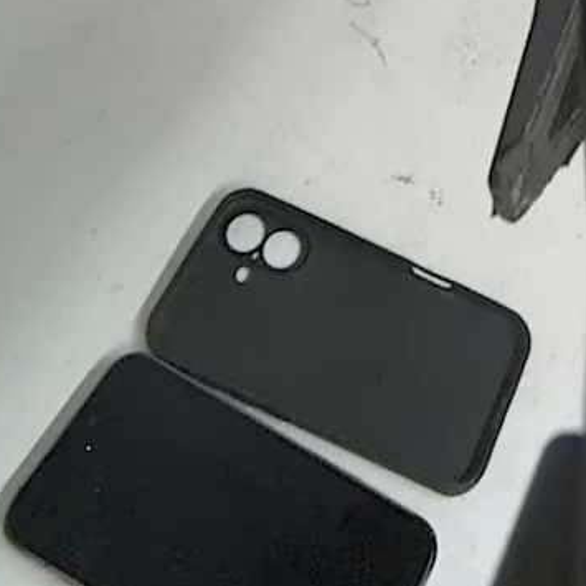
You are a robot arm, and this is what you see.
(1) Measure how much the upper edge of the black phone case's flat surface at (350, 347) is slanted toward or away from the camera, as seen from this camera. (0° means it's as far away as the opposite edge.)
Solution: 21° away from the camera
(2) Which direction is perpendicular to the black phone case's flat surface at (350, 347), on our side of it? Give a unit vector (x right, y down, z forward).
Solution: x=0.03, y=-0.40, z=-0.92
